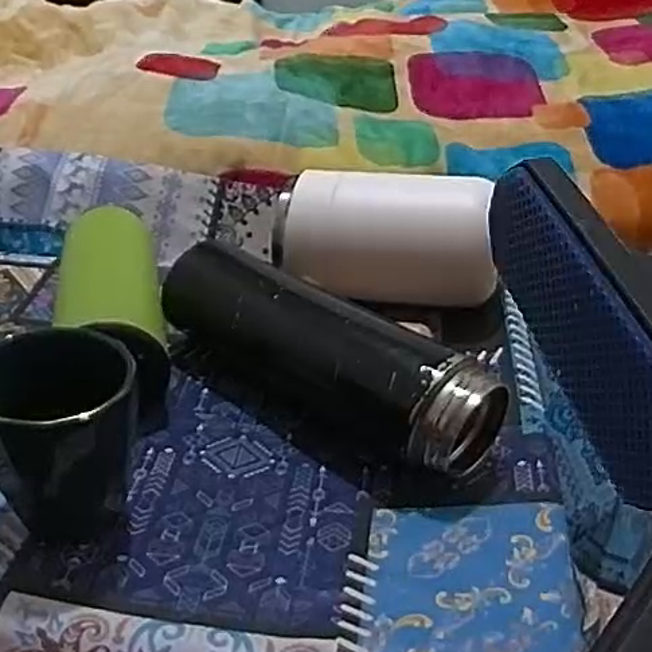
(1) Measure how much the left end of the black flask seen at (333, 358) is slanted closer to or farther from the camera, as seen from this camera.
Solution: farther by 33 degrees
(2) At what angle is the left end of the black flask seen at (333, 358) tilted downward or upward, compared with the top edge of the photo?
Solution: up by 29 degrees
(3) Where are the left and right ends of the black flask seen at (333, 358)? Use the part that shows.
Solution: (174, 262) and (495, 444)
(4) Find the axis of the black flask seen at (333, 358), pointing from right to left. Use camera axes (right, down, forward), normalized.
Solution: x=-0.72, y=-0.42, z=0.55
